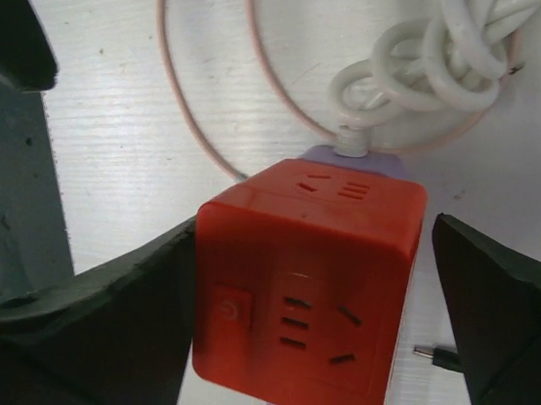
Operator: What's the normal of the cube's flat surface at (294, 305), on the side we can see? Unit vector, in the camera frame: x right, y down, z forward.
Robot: x=-0.32, y=0.25, z=-0.91
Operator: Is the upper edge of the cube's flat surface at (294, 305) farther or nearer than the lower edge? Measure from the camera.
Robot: nearer
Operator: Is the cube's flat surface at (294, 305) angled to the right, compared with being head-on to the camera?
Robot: no
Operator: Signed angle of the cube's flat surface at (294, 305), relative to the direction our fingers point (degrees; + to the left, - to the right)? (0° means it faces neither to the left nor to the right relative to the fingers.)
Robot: 14
